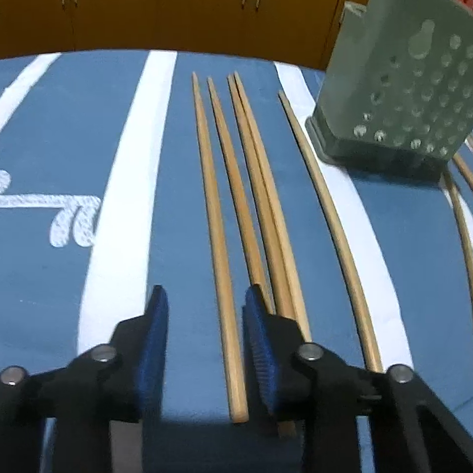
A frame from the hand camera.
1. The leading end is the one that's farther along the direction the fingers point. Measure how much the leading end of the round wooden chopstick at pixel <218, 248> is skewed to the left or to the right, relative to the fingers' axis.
6 degrees to the left
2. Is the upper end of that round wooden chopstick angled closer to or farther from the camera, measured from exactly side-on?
farther from the camera
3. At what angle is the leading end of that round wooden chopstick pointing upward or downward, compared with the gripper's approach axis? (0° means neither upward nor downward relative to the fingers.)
37 degrees upward
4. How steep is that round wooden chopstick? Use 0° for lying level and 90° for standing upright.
1 degree
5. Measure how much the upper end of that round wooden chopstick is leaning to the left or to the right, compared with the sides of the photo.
7 degrees to the left
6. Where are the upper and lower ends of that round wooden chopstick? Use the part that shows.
<195, 72> and <240, 422>
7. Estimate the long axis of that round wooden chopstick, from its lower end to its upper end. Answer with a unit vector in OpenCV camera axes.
(-0.14, -0.82, 0.56)
